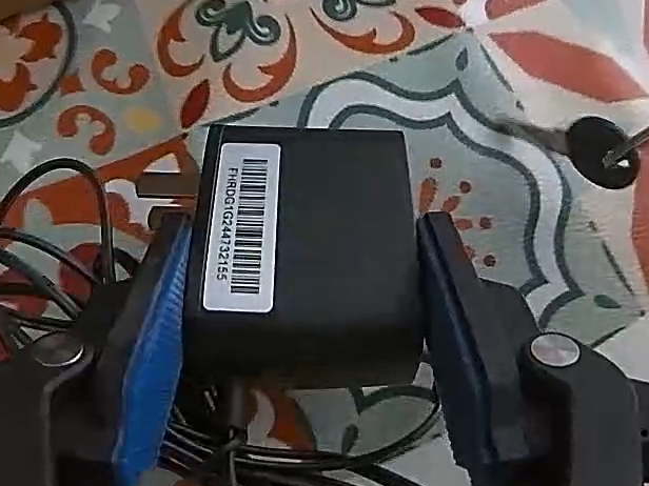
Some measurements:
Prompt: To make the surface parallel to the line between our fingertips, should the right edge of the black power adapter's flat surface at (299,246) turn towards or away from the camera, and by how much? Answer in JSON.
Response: {"turn": "towards", "degrees": 3}

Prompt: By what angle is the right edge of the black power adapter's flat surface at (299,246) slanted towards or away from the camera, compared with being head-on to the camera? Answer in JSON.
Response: {"direction": "away", "degrees": 3}

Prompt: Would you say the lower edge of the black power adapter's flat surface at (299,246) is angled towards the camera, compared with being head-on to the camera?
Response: Yes.

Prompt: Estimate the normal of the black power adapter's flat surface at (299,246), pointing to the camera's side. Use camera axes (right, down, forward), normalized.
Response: [0.08, -0.48, -0.88]

